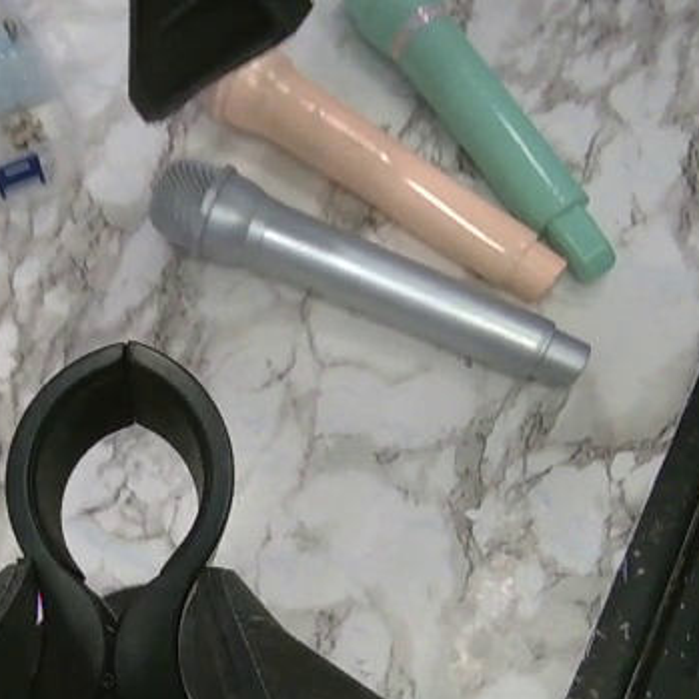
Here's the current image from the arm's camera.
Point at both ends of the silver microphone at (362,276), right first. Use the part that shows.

(582,370) and (154,188)

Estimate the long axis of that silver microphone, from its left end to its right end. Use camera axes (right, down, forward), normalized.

[0.91, 0.41, 0.06]

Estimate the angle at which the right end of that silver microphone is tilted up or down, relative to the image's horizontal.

23° down.

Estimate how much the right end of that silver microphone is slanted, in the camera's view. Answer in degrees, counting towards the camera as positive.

-2

